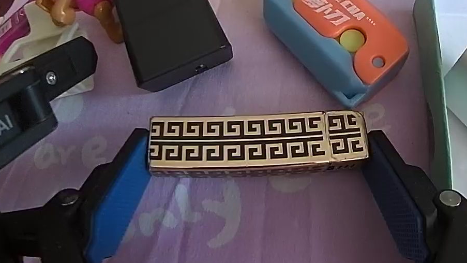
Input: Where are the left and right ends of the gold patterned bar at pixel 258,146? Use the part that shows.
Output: 148,146 and 367,138
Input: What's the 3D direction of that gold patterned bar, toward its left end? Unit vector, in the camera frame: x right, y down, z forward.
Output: [-1.00, 0.03, 0.09]
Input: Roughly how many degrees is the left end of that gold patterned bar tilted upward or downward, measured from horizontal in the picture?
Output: downward by 2 deg
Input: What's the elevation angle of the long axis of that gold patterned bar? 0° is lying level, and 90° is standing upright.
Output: 6 deg
